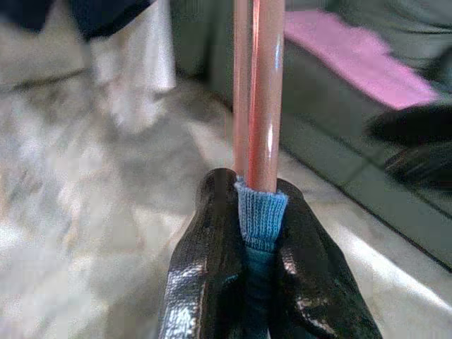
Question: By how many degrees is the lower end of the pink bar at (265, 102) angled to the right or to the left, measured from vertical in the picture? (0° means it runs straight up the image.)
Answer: 2 degrees left.

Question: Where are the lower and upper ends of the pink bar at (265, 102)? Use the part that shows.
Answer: (261, 191) and (269, 0)

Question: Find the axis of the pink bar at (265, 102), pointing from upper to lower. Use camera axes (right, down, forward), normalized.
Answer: x=-0.02, y=0.98, z=0.18

